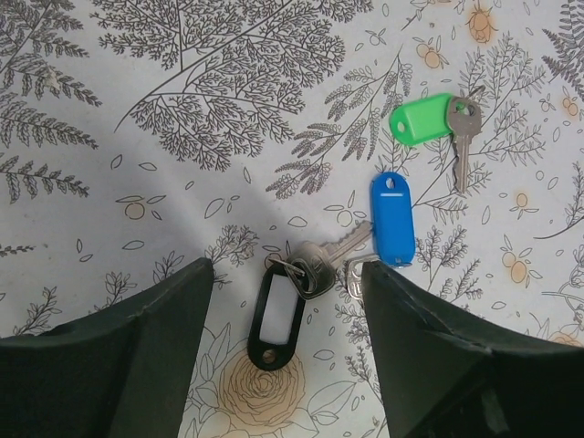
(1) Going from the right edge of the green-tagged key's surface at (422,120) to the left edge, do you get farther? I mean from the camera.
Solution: no
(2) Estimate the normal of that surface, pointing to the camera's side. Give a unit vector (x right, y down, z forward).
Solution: [0.27, -0.07, -0.96]
